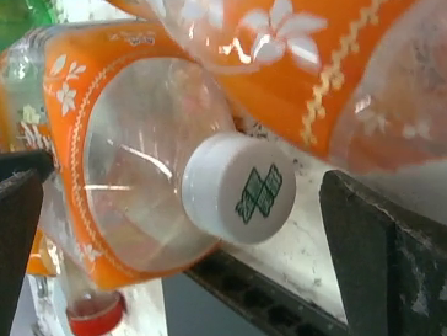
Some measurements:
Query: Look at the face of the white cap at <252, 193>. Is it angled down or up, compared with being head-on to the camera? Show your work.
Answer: Normal (right, down, forward): [0.60, 0.10, -0.79]
Result: Down.
